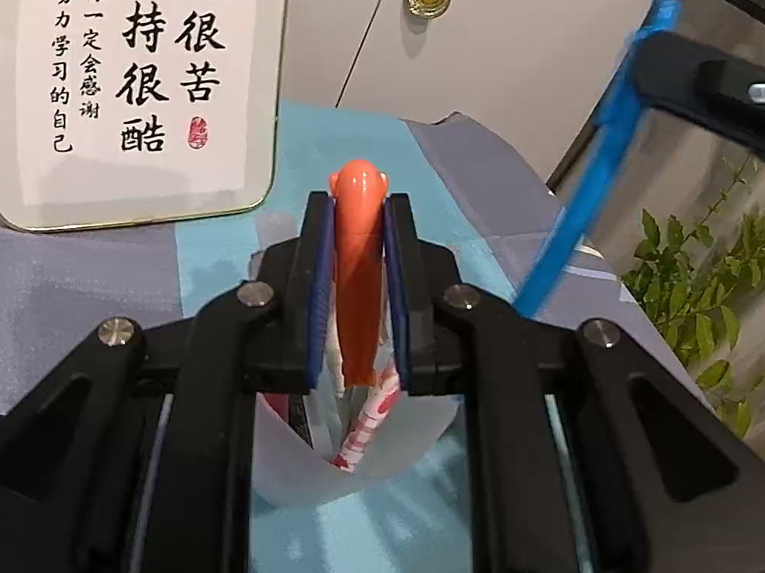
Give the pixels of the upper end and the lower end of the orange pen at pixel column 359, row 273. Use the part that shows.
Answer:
column 360, row 160 and column 358, row 386
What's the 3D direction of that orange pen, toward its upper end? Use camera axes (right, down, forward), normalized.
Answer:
x=0.01, y=-0.97, z=-0.23
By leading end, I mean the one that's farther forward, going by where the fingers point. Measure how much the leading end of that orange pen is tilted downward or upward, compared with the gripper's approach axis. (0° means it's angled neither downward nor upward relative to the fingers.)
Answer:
up by 64 deg
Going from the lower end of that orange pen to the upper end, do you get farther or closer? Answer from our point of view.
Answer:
closer
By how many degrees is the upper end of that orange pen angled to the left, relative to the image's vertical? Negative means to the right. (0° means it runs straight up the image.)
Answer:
0
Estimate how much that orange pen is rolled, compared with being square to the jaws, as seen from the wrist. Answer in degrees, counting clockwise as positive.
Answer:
0
